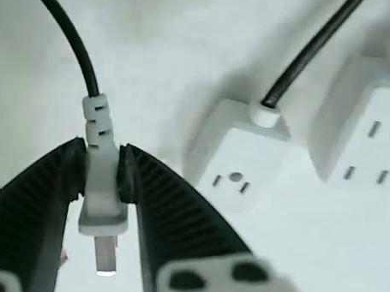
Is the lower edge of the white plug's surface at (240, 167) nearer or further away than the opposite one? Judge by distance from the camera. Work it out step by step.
Normal (right, down, forward): [0.01, 0.62, -0.79]
Result: Further away

